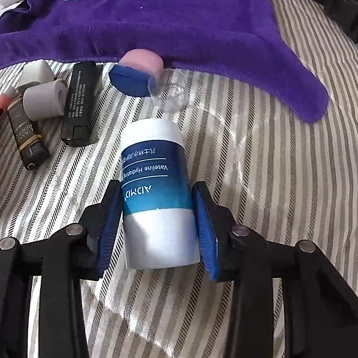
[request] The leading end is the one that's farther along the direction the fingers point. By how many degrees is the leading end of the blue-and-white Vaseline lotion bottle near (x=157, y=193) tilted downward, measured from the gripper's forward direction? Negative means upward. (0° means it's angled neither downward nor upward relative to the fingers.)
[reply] -47
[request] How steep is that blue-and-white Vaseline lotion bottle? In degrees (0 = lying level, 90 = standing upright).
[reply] 4°.
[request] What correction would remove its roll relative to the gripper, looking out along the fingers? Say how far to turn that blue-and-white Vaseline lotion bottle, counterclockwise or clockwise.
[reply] Turn it 7° CW.
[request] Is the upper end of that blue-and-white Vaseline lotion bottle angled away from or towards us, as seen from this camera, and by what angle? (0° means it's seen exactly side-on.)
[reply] 13° away.
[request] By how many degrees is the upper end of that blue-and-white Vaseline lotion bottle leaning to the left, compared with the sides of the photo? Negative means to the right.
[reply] 5
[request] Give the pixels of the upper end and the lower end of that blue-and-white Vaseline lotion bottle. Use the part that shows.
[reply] (x=150, y=118) and (x=163, y=268)
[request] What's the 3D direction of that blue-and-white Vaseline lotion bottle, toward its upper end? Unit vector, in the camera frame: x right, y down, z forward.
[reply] (-0.12, -0.96, 0.26)
